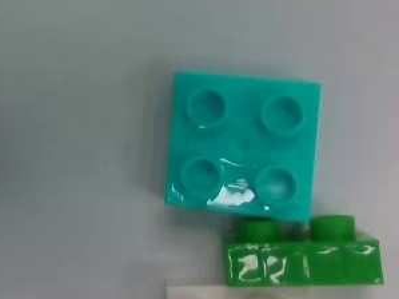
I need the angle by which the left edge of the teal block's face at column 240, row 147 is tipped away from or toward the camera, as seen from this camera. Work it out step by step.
Normal (right, down, forward): [0.02, 0.03, -1.00]
Result: 4 degrees toward

